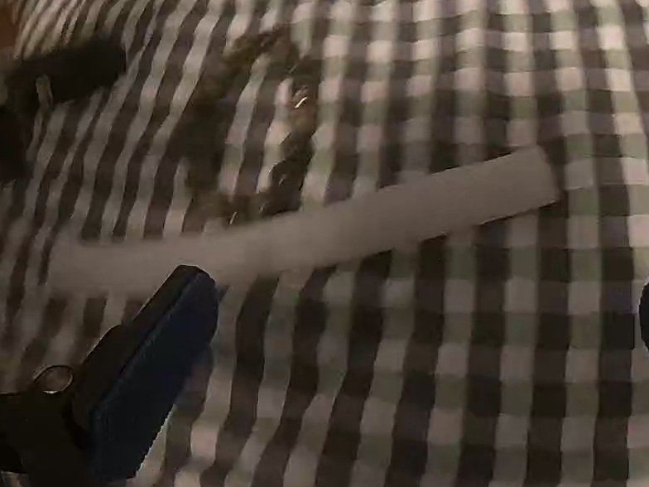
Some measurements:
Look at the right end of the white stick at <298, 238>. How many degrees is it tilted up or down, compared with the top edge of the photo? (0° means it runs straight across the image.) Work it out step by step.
Ends: right <554, 176>; left <44, 283>
Result: 12 degrees up
